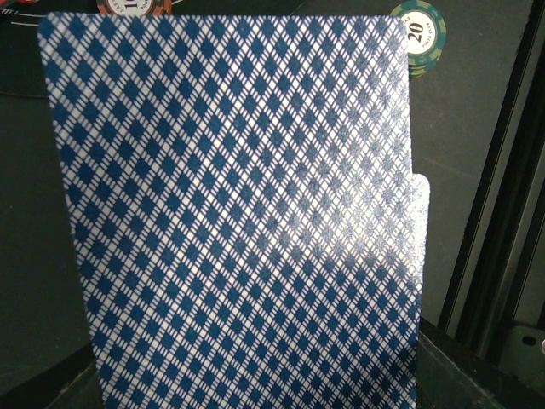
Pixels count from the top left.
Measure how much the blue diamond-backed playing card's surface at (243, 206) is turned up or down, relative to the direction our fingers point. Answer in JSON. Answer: {"direction": "up", "degrees": 18}
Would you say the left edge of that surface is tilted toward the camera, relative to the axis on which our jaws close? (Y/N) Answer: Y
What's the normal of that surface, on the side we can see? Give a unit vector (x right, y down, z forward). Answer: x=0.14, y=0.13, z=-0.98
